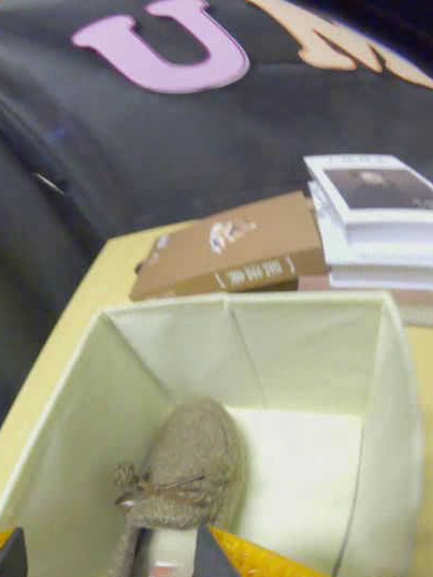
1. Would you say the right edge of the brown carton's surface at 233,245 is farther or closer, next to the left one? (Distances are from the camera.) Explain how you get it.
Normal (right, down, forward): (-0.48, -0.69, -0.54)
Result: closer
